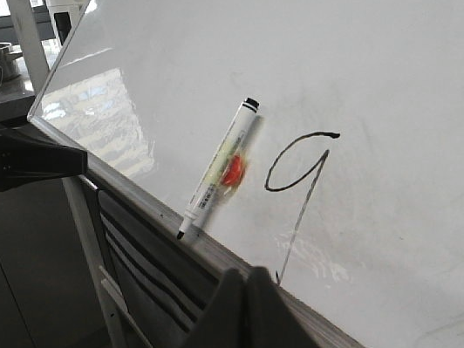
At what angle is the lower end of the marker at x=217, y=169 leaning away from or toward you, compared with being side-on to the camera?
0°
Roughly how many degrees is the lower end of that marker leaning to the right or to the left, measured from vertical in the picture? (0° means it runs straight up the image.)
28° left
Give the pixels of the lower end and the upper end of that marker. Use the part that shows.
x=179, y=239 and x=254, y=100
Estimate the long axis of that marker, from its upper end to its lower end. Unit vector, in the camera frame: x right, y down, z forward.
x=-0.47, y=0.88, z=-0.01
